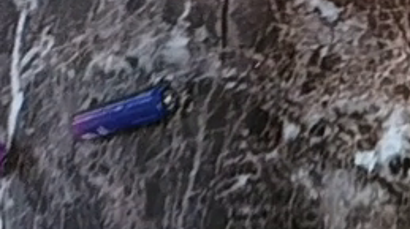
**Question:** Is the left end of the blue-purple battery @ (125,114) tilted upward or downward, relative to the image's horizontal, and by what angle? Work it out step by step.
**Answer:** Ends: left (72,131); right (178,98)
Result: Down by 17 degrees.

